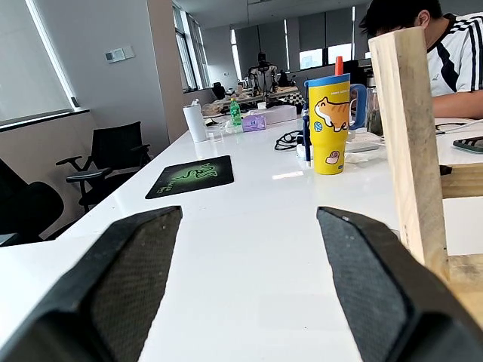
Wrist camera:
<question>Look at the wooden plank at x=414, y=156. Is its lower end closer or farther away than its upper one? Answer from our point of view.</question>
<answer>Farther away</answer>
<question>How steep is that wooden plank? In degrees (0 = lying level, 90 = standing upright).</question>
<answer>75°</answer>
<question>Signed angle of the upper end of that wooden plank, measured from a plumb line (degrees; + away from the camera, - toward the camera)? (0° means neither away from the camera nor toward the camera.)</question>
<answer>-1</answer>
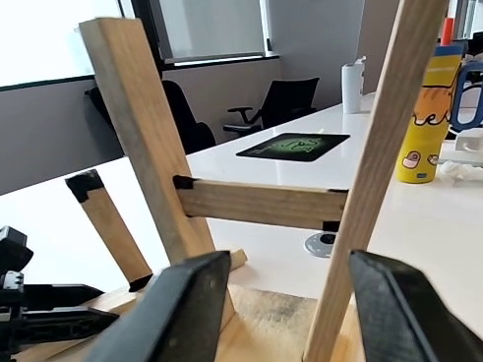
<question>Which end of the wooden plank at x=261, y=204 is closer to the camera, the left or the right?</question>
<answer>Right</answer>
